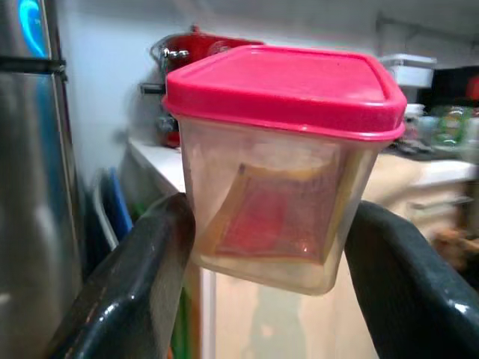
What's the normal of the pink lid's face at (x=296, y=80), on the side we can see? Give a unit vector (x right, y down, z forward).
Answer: x=0.03, y=-0.86, z=-0.50
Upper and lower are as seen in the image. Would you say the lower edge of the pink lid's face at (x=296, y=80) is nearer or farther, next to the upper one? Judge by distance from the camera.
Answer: nearer
